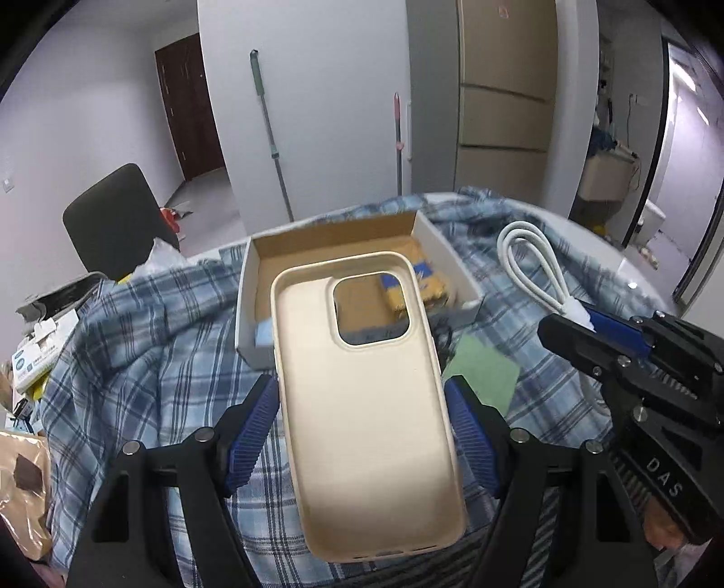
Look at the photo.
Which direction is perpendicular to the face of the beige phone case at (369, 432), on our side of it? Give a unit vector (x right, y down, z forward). x=-0.03, y=-0.47, z=-0.88
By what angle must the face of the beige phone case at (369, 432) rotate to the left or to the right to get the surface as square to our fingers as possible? Turn it right by 4°
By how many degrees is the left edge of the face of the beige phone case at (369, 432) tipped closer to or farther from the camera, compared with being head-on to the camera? Farther by 1°
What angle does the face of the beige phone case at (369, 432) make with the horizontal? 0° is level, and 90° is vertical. 18°
